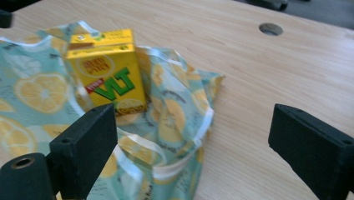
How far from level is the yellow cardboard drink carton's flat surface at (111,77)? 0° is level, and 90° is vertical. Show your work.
Normal (right, down, forward): (0.17, 0.72, -0.67)
Up: (0.00, -0.61, -0.79)
Result: 85°
